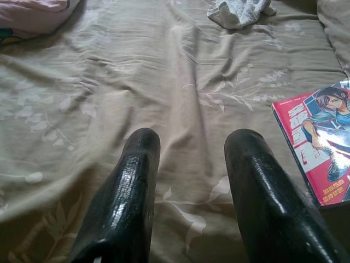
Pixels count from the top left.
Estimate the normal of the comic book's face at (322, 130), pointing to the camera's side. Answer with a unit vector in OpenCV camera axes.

[-0.51, -0.60, -0.62]

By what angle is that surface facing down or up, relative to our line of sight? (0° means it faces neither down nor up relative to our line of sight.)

Up by 37°.

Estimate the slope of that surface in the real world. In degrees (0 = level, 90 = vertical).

34°.

